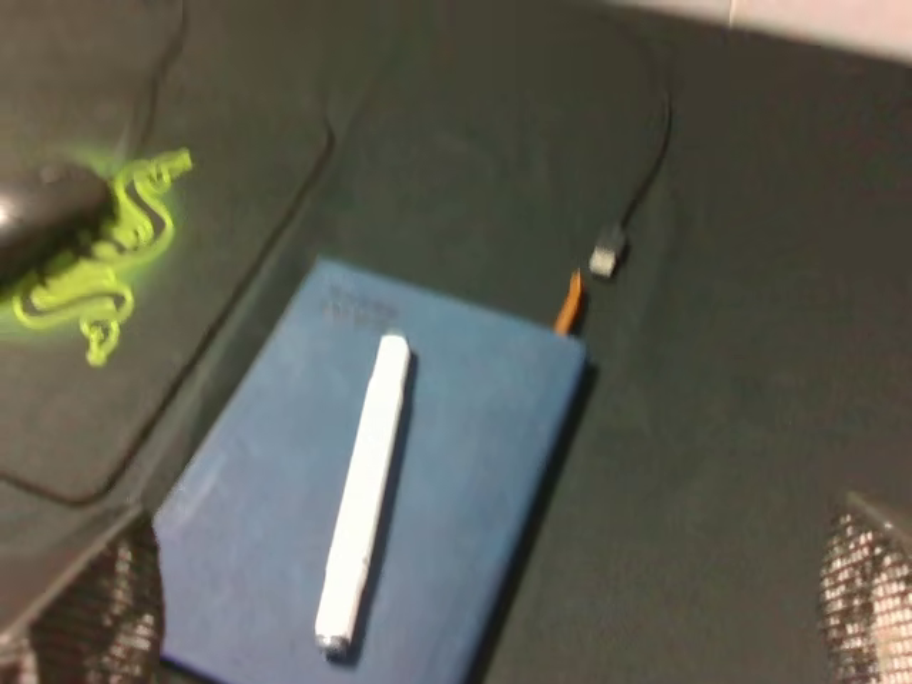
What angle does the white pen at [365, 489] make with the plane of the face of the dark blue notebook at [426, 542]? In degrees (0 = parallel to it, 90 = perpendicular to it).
2 degrees
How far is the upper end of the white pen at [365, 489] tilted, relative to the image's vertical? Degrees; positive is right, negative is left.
12
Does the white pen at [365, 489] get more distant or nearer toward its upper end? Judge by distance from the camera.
More distant
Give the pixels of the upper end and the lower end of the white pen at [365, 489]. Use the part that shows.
[397, 334] and [329, 658]
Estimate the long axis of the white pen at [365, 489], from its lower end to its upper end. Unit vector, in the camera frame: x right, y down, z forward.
(0.13, -0.81, 0.58)
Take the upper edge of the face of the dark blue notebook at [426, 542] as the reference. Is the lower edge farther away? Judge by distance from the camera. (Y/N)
N
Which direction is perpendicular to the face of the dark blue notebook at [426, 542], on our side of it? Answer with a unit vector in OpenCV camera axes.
(-0.08, -0.56, -0.83)
